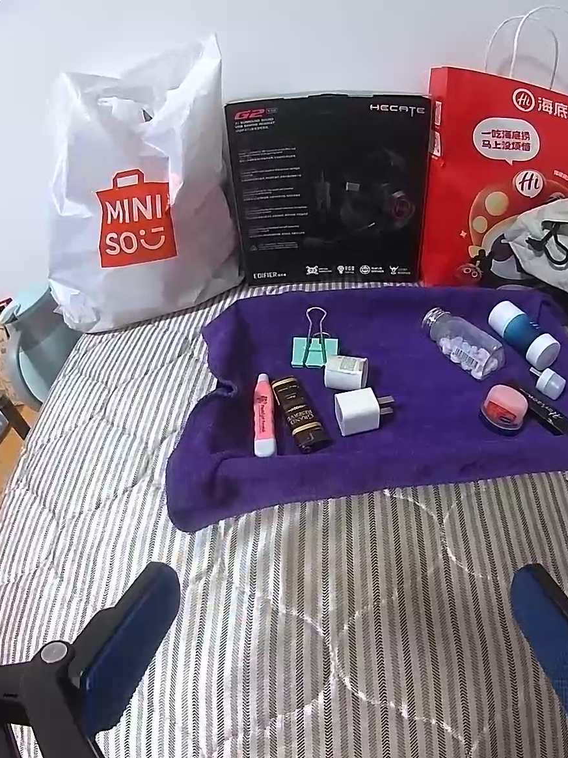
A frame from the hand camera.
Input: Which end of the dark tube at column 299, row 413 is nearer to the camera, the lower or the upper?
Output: lower
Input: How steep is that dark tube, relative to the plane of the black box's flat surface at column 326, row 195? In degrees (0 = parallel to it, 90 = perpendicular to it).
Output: 68 degrees
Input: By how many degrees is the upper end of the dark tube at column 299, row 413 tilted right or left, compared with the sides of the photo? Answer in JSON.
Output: {"direction": "left", "degrees": 26}
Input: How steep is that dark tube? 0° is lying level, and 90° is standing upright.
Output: 1 degree
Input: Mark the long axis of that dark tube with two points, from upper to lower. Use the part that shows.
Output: column 281, row 376 and column 317, row 451
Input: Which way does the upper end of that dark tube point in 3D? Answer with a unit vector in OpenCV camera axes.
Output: x=-0.30, y=-0.62, z=0.72
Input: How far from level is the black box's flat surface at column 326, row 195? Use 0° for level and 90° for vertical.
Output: 90 degrees
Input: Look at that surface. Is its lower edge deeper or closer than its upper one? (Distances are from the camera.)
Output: deeper
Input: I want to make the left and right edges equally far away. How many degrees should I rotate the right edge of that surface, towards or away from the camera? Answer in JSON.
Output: {"turn": "away", "degrees": 1}
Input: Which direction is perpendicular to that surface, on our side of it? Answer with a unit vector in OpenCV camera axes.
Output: x=-0.08, y=0.67, z=-0.74
